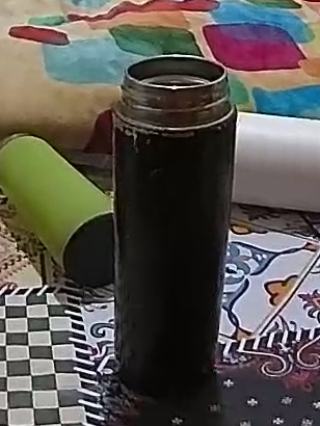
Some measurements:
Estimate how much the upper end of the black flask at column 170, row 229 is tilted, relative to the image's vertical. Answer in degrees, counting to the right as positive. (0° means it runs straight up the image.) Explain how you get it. Ends: upper column 173, row 55; lower column 163, row 400
Result: 2
